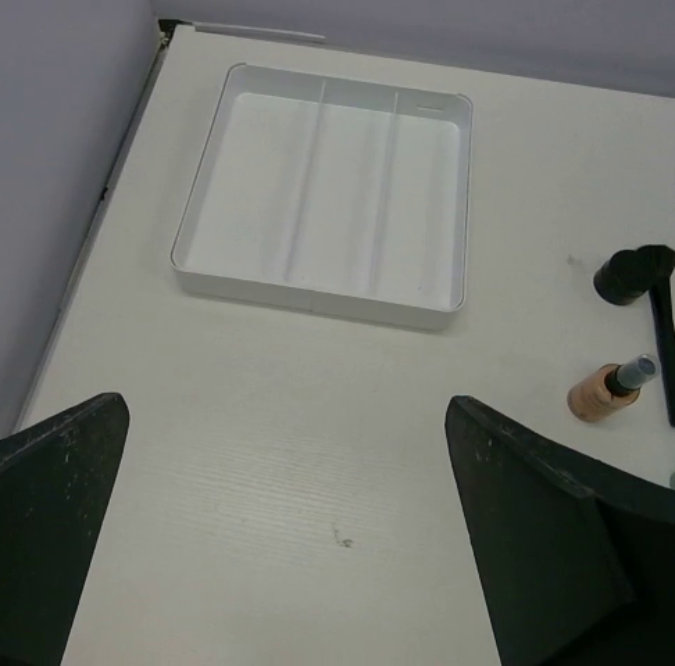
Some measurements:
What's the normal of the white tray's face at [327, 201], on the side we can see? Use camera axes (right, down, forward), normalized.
x=0.06, y=-0.41, z=-0.91
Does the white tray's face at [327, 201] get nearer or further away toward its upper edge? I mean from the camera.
further away
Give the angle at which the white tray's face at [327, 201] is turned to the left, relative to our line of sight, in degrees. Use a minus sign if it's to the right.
-3
